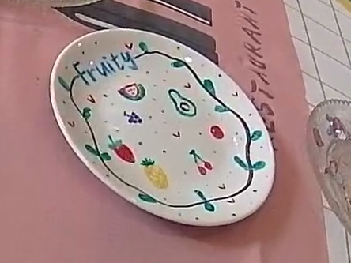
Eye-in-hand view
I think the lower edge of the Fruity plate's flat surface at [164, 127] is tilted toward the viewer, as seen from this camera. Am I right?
yes
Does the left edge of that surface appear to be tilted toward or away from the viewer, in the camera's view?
toward the viewer
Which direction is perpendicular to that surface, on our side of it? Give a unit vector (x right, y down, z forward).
[0.44, -0.59, -0.68]
